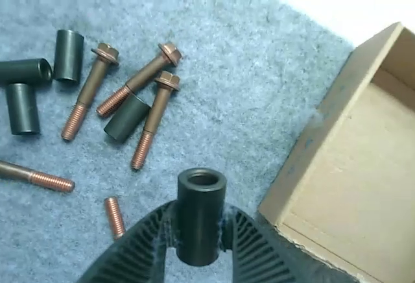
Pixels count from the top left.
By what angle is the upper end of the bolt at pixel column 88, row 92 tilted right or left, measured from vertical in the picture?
Right by 26°
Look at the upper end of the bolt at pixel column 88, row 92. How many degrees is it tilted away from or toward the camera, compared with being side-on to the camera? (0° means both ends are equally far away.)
Toward by 5°
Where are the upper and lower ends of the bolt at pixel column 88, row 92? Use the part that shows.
column 111, row 45 and column 65, row 139
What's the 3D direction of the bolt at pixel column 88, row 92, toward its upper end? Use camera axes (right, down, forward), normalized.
[0.47, -0.88, -0.04]
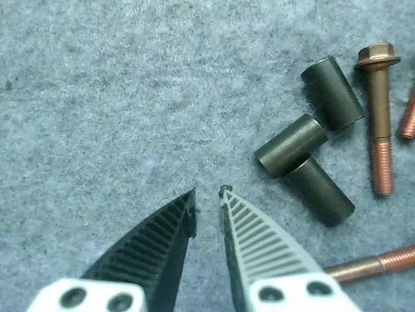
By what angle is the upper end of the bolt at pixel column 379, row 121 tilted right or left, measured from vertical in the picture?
Left by 4°
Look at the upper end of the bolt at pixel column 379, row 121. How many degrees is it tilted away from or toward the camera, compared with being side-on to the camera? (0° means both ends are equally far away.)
Toward by 1°
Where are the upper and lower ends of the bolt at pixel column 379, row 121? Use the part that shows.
column 374, row 44 and column 384, row 196
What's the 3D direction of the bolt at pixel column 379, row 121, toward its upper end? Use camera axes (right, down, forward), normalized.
[-0.11, -0.99, -0.07]
